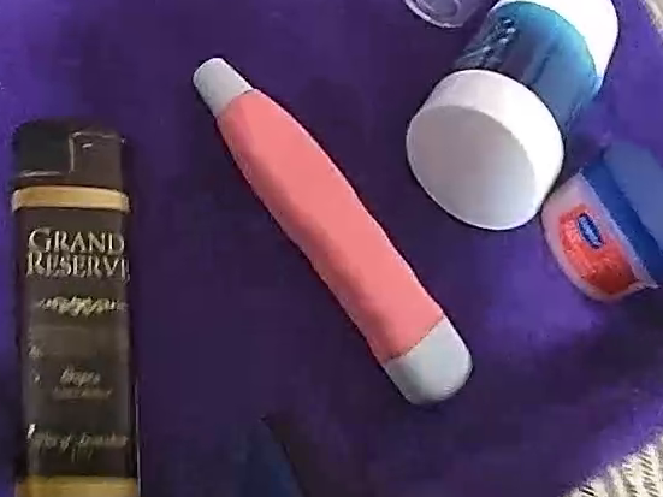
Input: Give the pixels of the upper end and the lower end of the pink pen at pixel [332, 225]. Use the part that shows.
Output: [205, 61] and [450, 396]
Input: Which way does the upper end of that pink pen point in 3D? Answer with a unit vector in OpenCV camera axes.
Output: (-0.59, -0.80, 0.03)
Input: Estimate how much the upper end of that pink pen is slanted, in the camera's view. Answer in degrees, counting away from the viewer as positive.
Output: 3
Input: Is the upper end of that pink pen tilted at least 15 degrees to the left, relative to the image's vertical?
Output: Yep.
